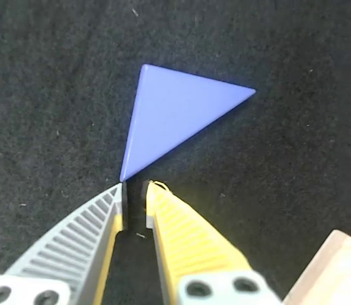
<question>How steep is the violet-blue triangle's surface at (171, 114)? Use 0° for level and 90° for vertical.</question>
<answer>2 deg</answer>
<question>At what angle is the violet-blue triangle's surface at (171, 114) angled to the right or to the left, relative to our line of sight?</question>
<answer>to the right by 9 deg</answer>
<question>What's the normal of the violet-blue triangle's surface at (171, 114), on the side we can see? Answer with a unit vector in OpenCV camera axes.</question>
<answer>[0.17, 0.10, -0.98]</answer>
